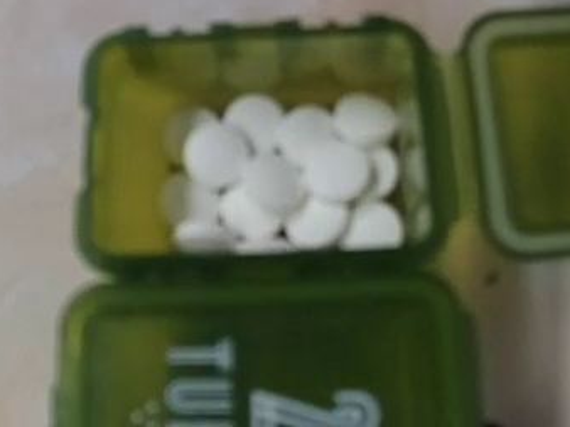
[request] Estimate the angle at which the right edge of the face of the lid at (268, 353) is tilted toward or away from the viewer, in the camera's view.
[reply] toward by 3 deg
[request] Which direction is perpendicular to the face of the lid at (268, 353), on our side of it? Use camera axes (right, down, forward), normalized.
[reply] [-0.04, -0.19, -0.98]
